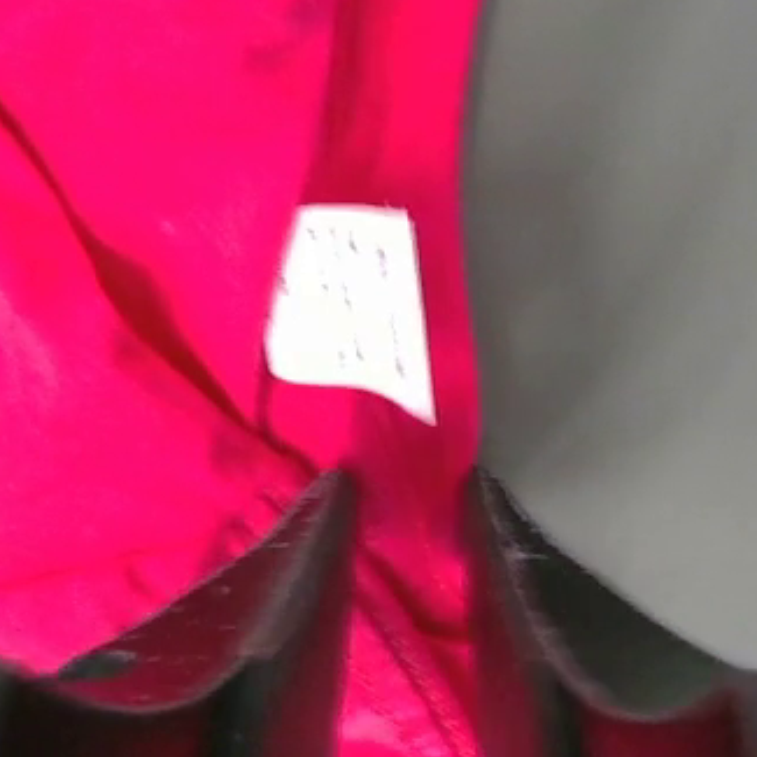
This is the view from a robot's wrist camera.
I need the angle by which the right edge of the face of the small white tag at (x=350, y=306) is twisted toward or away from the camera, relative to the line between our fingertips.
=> toward the camera by 3 degrees
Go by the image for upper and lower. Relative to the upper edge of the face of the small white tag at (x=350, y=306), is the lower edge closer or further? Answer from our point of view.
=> further
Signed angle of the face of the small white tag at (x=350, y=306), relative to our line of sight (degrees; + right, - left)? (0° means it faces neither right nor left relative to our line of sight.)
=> -8
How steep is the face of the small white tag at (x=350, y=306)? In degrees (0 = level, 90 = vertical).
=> 2 degrees
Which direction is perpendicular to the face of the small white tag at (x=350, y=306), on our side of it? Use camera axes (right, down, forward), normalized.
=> x=-0.09, y=0.48, z=-0.87
